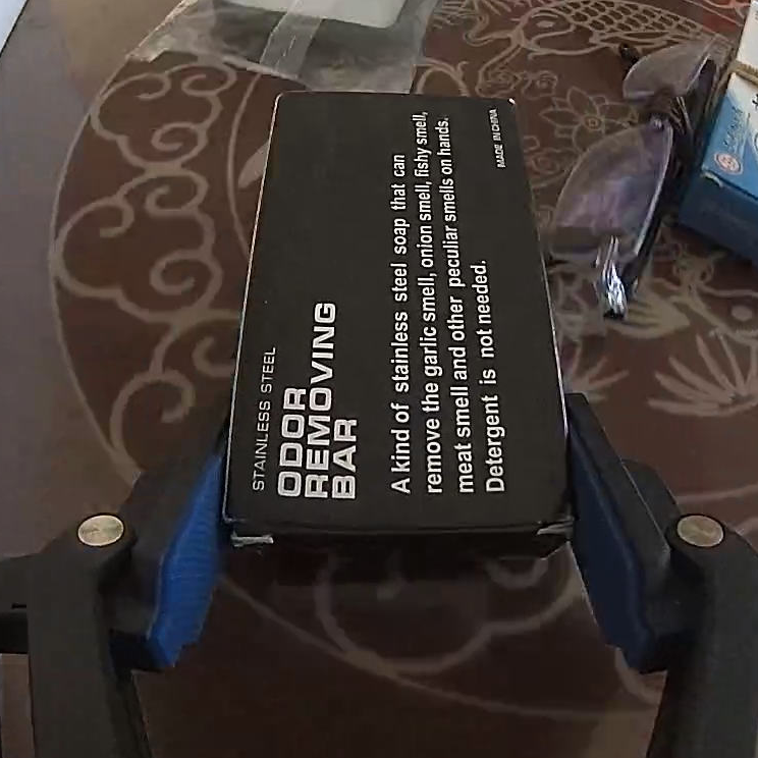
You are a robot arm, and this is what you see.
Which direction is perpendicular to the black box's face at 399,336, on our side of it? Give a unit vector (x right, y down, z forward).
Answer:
[0.04, -0.42, -0.91]
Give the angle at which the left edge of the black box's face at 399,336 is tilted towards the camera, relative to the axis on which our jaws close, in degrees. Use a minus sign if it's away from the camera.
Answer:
2
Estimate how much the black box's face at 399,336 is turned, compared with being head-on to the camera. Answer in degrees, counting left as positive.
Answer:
-4
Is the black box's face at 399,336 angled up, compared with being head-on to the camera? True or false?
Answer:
true
